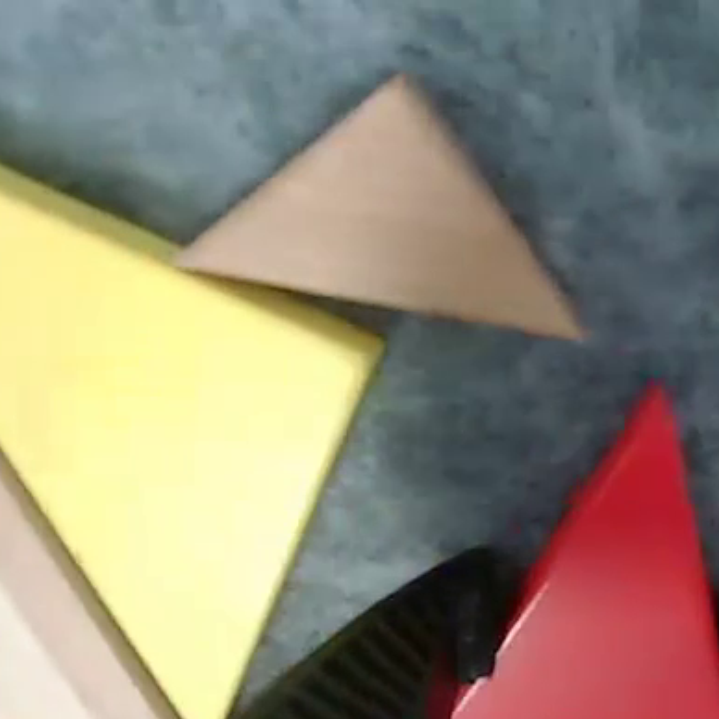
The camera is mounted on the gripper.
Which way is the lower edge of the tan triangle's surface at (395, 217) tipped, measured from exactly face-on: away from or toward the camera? away from the camera
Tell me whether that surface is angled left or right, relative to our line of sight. left
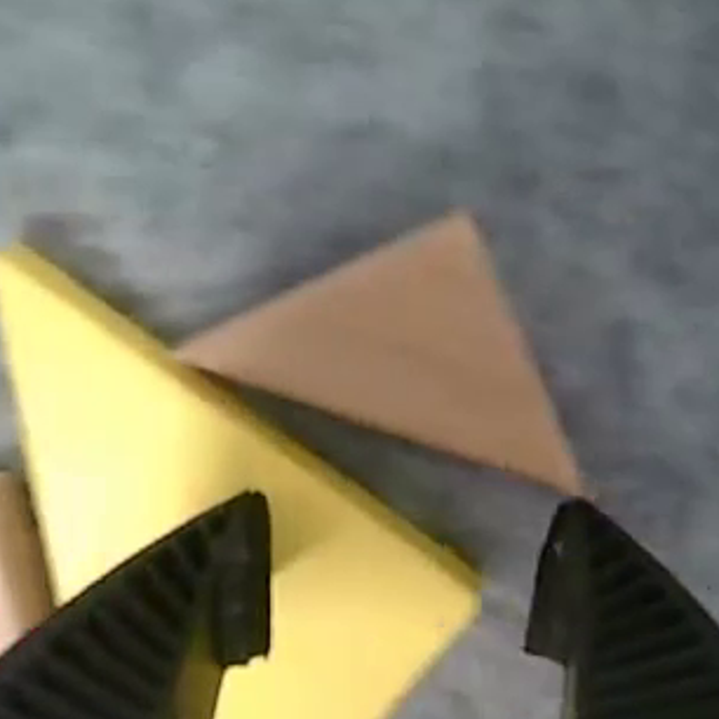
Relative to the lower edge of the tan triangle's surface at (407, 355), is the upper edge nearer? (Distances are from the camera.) yep
